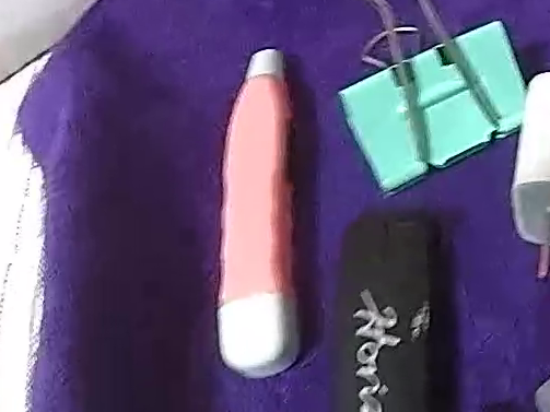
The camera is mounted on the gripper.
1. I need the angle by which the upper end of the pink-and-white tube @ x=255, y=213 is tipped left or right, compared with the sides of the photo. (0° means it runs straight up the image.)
right by 1°
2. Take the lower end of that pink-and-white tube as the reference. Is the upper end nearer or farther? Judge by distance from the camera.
farther
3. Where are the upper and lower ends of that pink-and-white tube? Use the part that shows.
x=265, y=49 and x=261, y=377
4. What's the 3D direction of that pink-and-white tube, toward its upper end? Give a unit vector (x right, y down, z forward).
x=-0.01, y=-0.84, z=0.55
